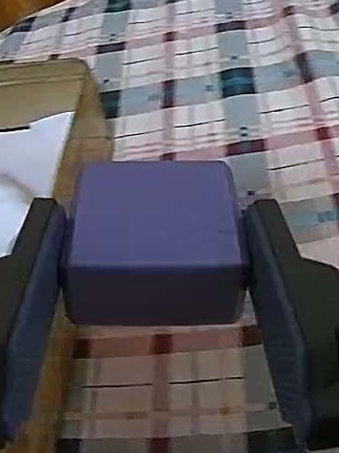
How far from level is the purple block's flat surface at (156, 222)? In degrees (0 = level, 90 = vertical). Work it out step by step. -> Normal (right, down, forward): [0.05, -0.67, -0.74]
Up: [-0.24, -0.62, -0.74]
Result: 17 degrees
